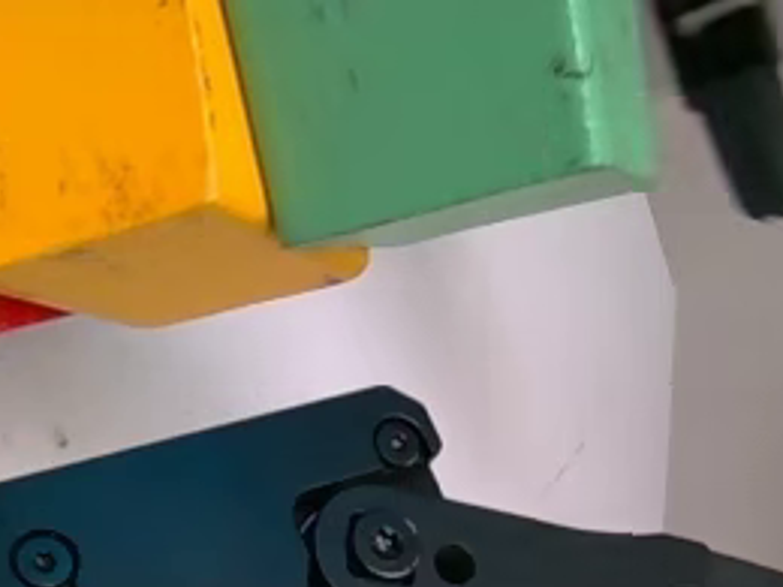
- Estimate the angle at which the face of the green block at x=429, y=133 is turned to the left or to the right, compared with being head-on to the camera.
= to the left by 20 degrees
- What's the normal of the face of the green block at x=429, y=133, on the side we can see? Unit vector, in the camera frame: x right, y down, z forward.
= (-0.37, 0.03, -0.93)
